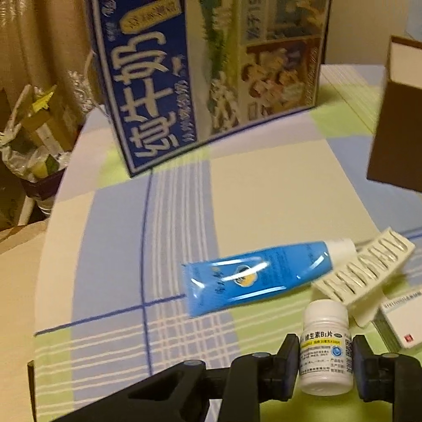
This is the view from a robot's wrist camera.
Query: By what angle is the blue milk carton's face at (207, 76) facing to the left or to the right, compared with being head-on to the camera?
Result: 24 degrees right
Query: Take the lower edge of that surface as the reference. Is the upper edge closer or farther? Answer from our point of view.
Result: closer
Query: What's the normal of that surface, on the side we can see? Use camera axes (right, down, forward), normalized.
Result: x=0.45, y=0.58, z=-0.68
